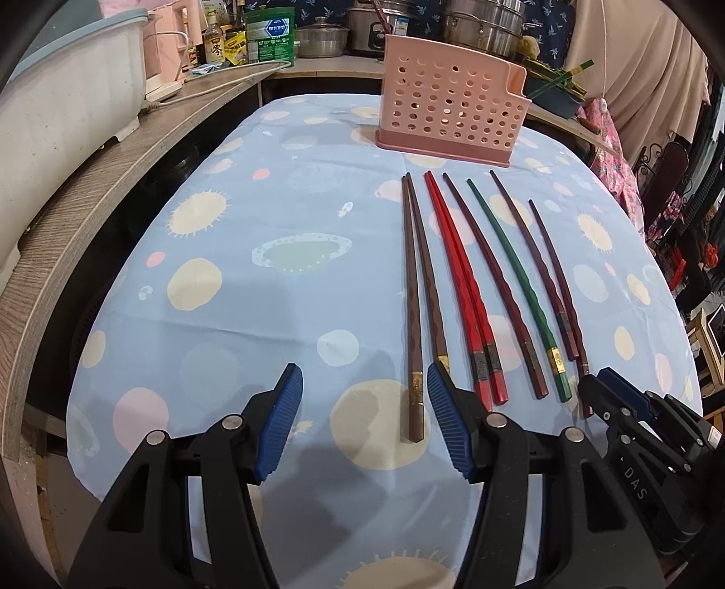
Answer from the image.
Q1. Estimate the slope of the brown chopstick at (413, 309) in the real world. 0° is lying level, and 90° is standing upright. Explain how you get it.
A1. Ends: upper (403, 176); lower (415, 442)
Axis, lower to upper (right, down, forward): (0.06, -0.82, 0.57)
Up: (0.05, -0.56, -0.83)
Result: 0 degrees

